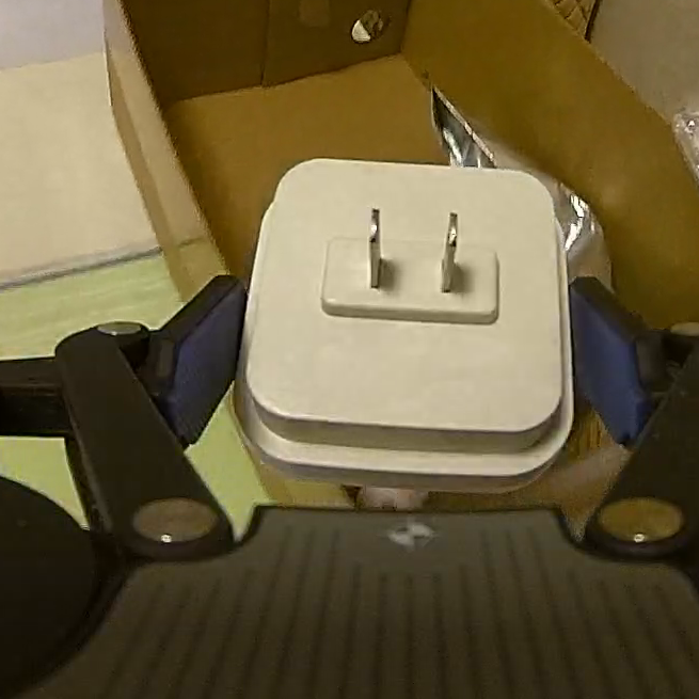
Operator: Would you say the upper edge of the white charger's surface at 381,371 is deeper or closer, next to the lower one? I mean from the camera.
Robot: Deeper
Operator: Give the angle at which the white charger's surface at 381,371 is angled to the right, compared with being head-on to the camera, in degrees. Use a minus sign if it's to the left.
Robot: -1
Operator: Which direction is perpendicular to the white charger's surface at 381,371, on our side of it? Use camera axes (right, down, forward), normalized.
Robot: (-0.04, -0.49, -0.87)
